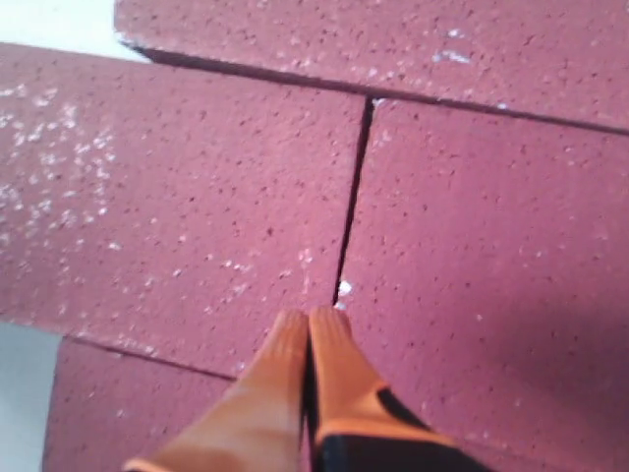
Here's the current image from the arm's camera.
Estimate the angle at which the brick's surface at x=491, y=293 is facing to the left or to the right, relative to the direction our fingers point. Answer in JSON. {"direction": "left", "degrees": 11}
